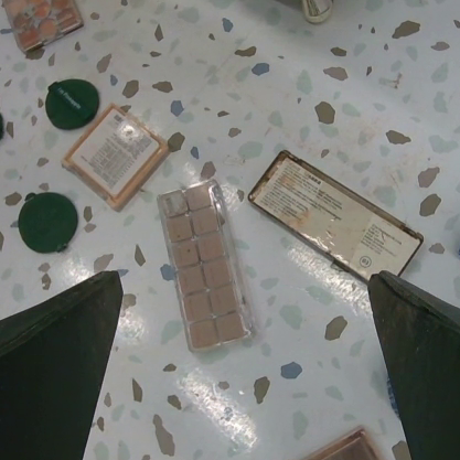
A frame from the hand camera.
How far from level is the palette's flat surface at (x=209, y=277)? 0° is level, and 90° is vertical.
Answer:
1 deg
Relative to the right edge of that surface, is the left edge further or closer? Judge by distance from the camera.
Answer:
further
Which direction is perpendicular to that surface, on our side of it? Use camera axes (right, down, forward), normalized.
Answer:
x=-0.19, y=-0.21, z=-0.96
